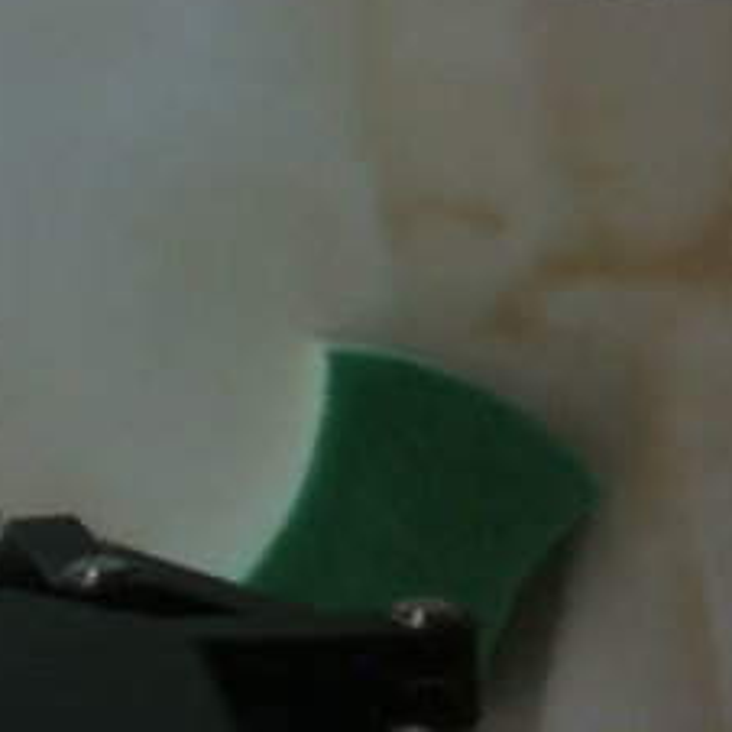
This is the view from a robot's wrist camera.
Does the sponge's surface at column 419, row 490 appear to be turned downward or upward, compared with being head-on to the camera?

Down

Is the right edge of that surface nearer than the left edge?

No

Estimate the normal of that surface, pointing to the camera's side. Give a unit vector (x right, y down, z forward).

(0.24, 0.10, -0.97)

